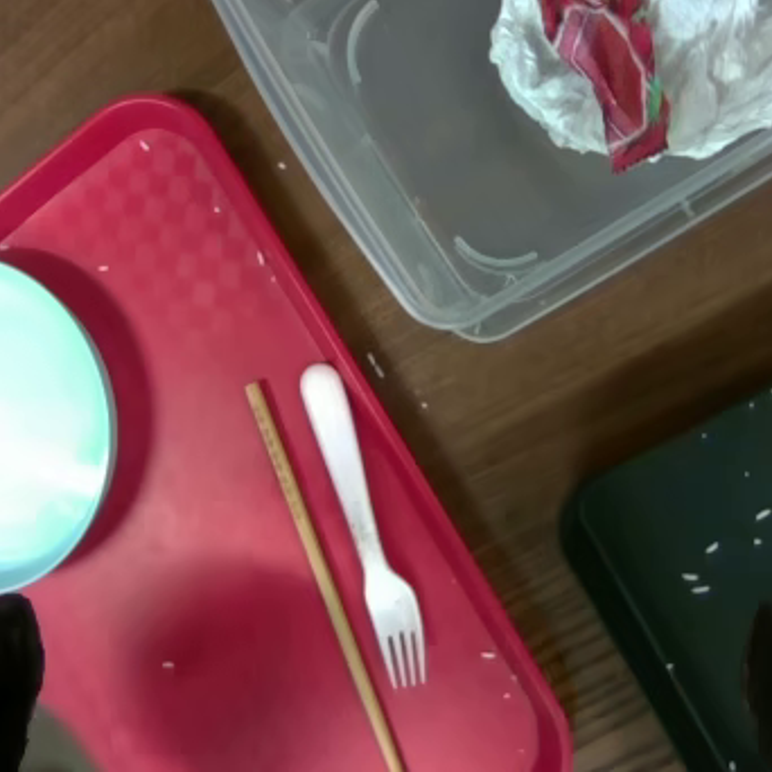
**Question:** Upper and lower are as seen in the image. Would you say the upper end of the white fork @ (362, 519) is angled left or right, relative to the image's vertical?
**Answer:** left

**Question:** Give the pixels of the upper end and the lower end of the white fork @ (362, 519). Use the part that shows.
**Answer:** (313, 365) and (416, 684)

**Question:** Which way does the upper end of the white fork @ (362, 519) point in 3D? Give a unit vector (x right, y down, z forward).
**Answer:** [-0.31, -0.95, -0.01]

